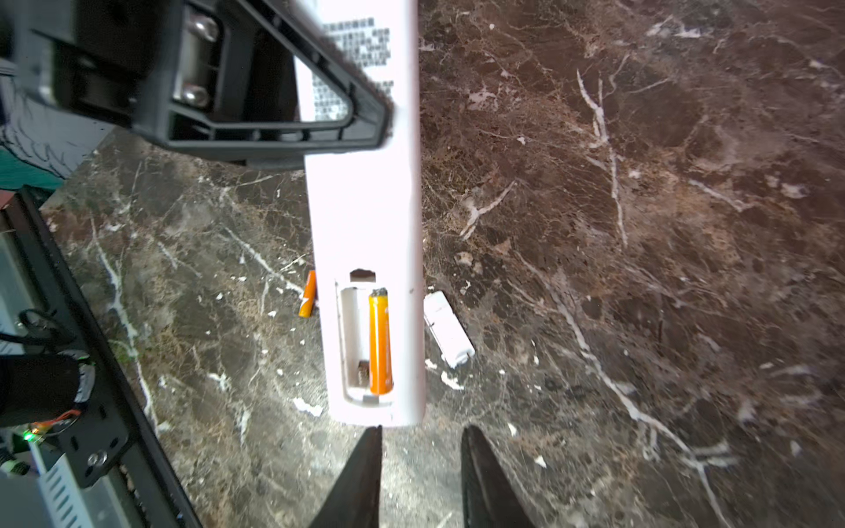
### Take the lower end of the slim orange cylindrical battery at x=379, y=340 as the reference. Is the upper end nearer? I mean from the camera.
yes

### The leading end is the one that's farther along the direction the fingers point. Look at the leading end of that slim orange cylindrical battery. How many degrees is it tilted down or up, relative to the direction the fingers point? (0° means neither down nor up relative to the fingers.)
74° up

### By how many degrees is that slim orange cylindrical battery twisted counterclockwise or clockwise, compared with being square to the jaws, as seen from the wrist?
0°

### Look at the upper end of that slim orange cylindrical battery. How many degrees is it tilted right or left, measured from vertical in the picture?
2° left

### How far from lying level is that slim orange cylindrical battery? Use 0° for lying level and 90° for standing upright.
23°

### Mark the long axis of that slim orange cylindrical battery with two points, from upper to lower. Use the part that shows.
x=378, y=288 and x=381, y=394

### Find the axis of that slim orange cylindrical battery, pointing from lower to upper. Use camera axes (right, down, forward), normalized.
(-0.01, -0.99, -0.15)

